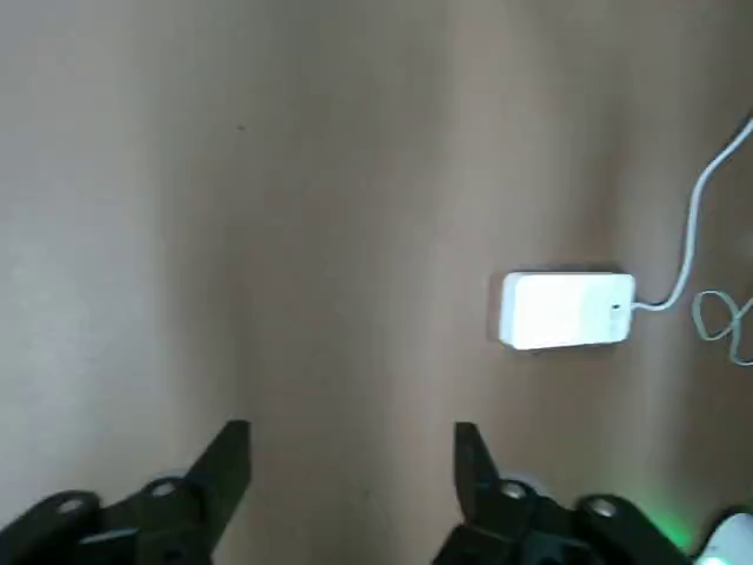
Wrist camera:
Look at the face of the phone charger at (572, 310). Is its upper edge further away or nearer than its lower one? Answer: Nearer.
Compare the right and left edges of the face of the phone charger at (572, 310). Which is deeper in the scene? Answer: Right.
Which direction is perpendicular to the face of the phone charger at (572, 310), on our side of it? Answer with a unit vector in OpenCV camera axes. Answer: [0.36, 0.13, -0.92]
